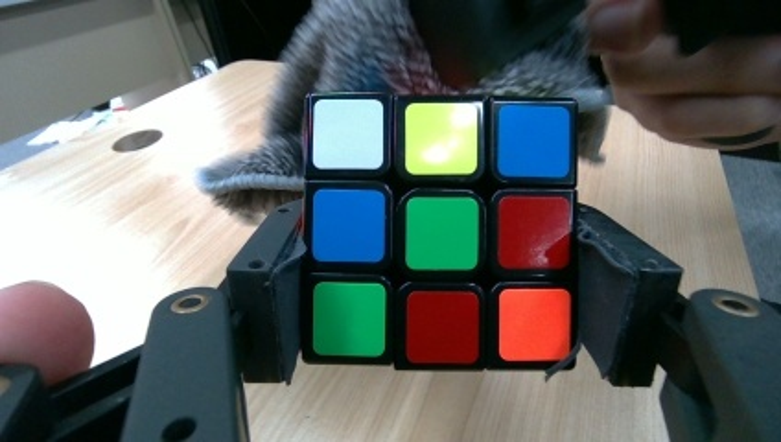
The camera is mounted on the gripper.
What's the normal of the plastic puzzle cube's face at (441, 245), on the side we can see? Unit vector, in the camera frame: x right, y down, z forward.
[-0.02, 0.02, -1.00]
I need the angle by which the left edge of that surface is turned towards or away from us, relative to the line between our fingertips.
Away from us by 1°
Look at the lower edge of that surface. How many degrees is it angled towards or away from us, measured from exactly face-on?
Away from us by 5°
